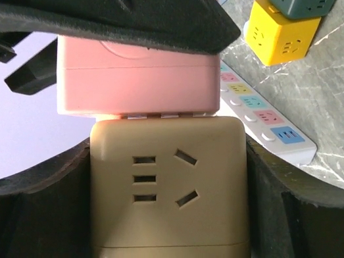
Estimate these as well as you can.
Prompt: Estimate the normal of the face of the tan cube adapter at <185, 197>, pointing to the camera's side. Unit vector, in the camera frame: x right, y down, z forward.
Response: x=-0.06, y=0.00, z=-1.00

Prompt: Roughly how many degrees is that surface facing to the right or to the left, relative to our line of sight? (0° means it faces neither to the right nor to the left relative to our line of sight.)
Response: 1° to the left

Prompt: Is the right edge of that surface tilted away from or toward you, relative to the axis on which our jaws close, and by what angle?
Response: 0°

